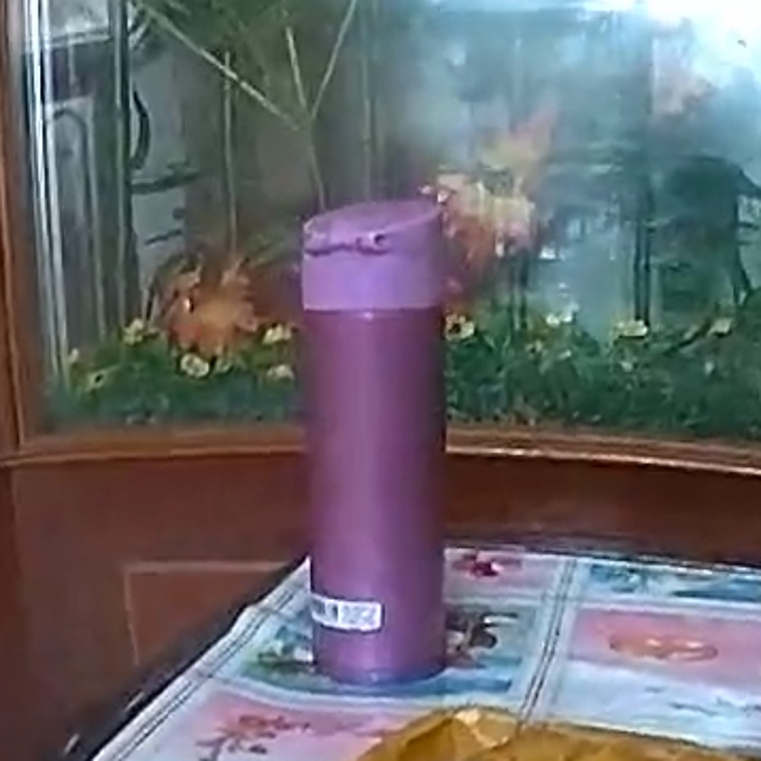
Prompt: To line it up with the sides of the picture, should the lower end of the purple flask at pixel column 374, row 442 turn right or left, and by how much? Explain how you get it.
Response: Ends: lower column 385, row 687; upper column 363, row 199
Result: turn it left by 3°

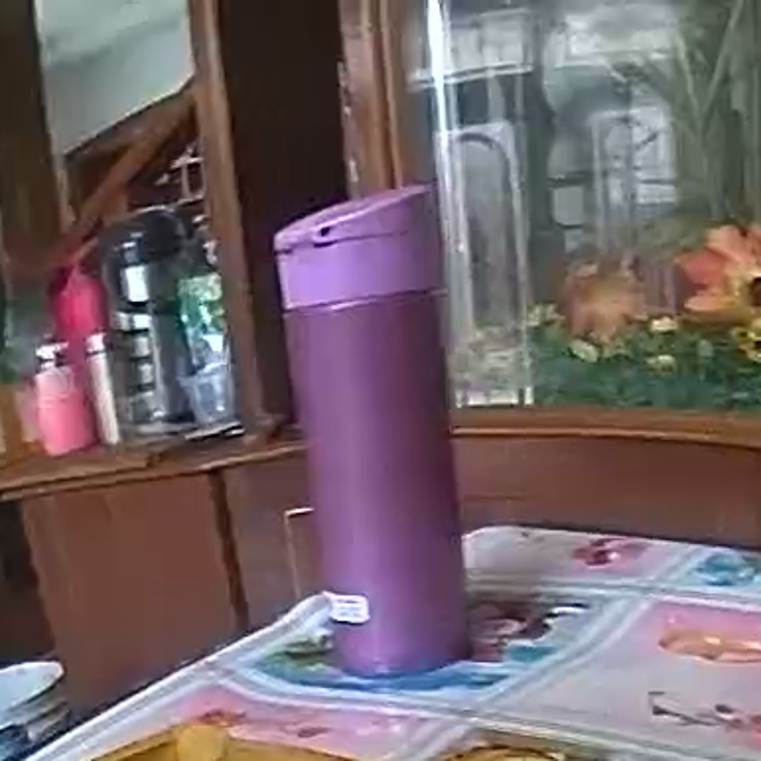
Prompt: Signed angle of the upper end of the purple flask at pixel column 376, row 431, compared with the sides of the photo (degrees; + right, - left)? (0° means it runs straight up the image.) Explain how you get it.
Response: Ends: upper column 350, row 195; lower column 406, row 673
Result: -7

